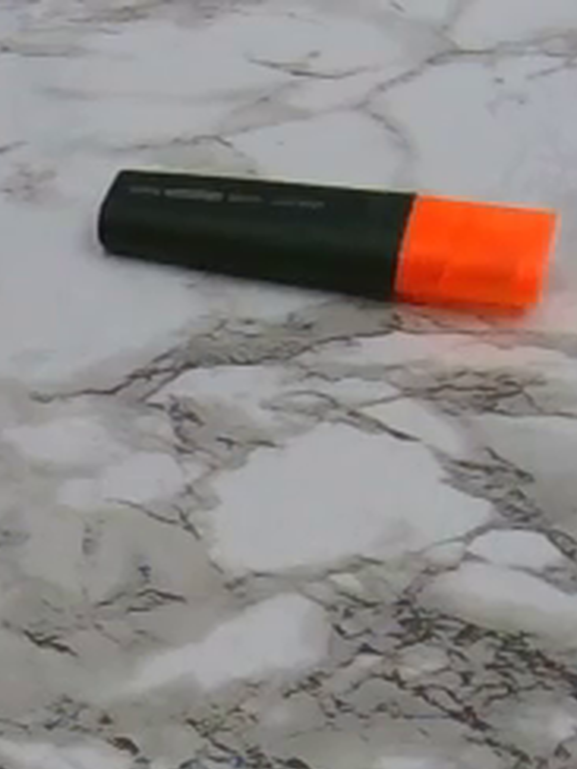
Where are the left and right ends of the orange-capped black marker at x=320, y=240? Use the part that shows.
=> x=99, y=208 and x=549, y=273
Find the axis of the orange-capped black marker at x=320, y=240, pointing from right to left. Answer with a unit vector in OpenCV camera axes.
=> (-0.97, -0.18, 0.17)
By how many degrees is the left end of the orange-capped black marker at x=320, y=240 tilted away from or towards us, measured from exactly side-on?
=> away from us by 10 degrees
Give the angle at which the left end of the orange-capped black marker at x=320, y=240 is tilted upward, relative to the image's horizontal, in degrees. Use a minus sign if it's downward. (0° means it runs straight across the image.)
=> 8
